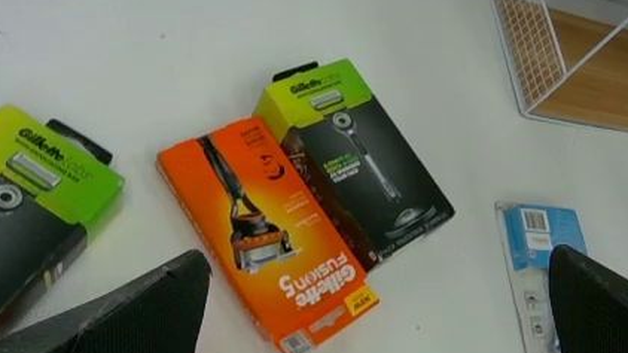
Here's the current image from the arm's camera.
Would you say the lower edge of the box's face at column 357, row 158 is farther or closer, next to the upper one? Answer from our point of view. Closer.
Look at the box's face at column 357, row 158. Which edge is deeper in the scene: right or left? Right.
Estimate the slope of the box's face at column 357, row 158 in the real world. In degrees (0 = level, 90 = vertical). 1°.
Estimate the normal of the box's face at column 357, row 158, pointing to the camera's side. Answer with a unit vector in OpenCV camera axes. x=0.30, y=-0.46, z=-0.84
